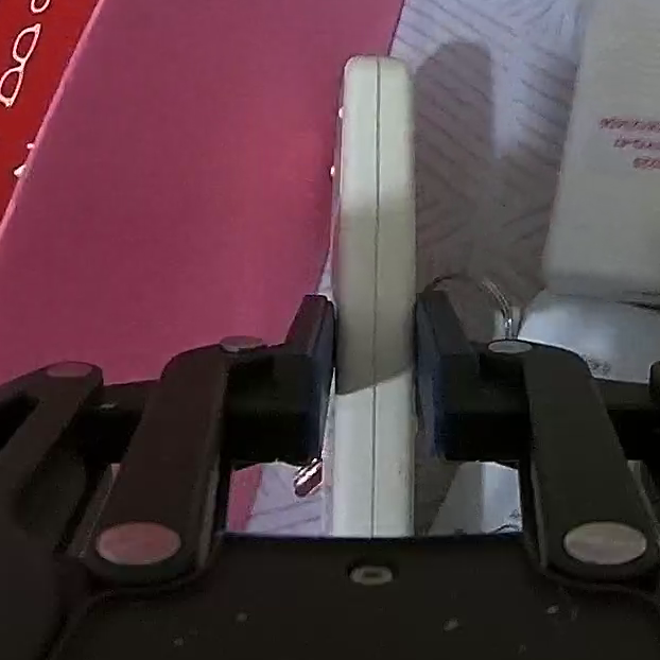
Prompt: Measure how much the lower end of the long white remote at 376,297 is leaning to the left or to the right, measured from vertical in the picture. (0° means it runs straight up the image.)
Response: 0°

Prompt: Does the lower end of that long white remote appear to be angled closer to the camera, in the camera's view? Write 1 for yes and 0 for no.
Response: 1

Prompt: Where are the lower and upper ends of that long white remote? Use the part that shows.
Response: 374,536 and 377,56

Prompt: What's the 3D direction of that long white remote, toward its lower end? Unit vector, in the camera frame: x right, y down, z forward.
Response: [-0.03, 0.97, -0.26]

